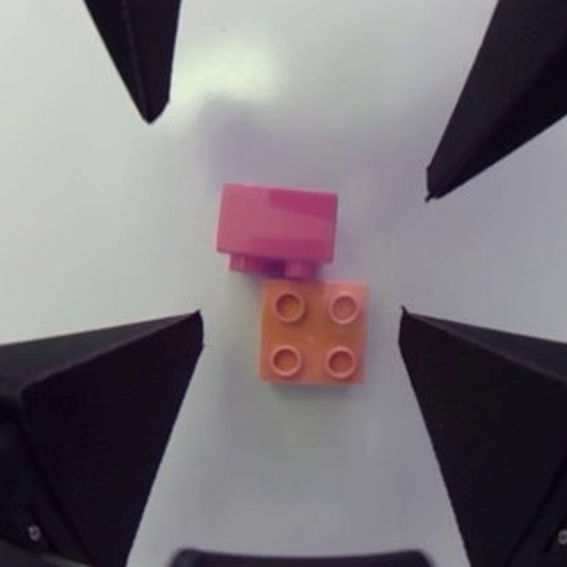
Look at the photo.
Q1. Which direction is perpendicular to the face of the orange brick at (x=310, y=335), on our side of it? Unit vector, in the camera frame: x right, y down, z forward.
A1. x=0.01, y=0.04, z=-1.00

